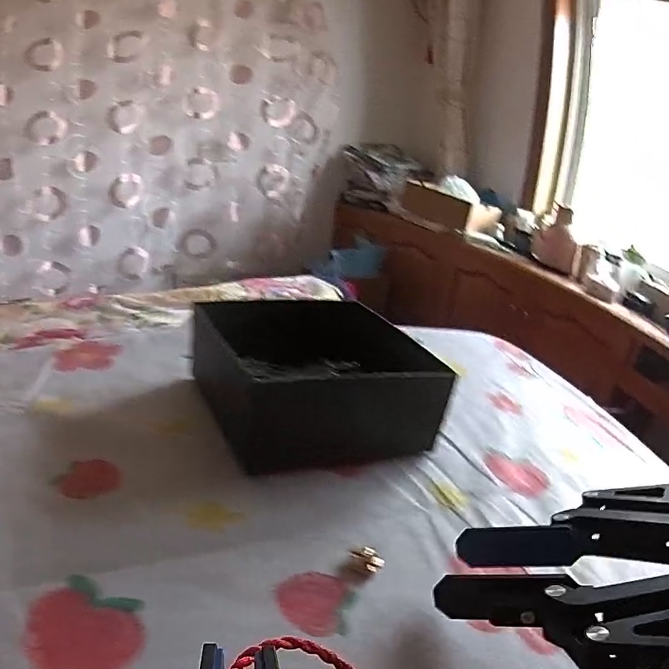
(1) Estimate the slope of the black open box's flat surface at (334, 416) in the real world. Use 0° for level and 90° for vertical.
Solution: 89 degrees
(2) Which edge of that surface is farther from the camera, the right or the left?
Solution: the right edge
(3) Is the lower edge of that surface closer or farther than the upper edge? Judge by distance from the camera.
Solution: farther
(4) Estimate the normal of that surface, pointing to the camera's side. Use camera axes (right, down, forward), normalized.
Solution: [0.44, 0.38, -0.81]
